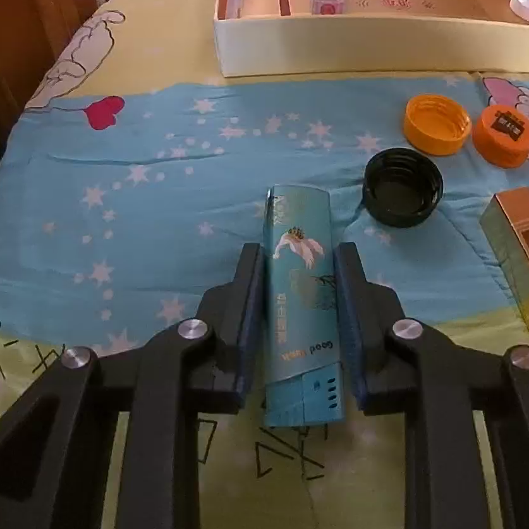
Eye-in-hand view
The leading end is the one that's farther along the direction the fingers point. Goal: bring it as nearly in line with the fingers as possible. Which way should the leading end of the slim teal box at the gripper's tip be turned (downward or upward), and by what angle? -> turn it 38° downward
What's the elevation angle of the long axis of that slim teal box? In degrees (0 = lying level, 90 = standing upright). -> 4°
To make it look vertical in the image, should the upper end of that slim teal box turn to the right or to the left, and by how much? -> turn it 2° to the right
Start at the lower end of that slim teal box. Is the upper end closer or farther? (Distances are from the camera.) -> farther
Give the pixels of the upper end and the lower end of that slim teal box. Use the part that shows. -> column 295, row 185 and column 304, row 426
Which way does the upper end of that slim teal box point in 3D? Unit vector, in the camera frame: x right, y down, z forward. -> (0.01, -0.94, 0.35)
